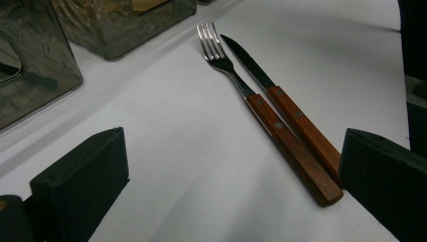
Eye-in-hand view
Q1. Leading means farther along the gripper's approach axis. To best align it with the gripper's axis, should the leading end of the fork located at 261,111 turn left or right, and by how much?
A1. Turn it 27° right

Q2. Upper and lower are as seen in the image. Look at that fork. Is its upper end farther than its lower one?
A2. Yes

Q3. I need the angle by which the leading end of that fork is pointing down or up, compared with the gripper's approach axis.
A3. 30° up

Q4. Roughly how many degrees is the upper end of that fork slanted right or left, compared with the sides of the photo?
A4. 39° left

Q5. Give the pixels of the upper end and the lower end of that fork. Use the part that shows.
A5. 194,28 and 335,202

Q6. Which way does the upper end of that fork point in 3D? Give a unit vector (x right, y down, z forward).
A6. (-0.40, -0.69, 0.60)

